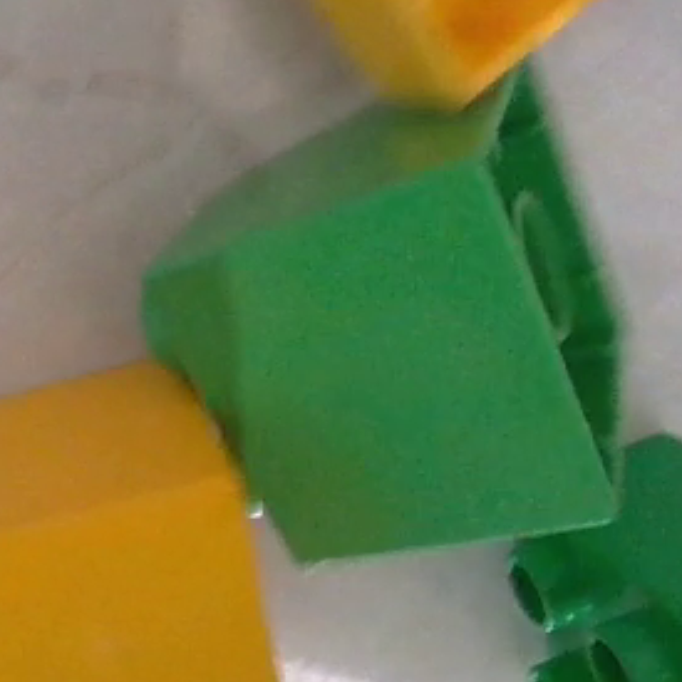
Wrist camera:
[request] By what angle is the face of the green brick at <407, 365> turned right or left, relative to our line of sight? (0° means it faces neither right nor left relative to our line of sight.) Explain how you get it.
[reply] Normal (right, down, forward): (-0.14, 0.42, -0.90)
Result: 5° left
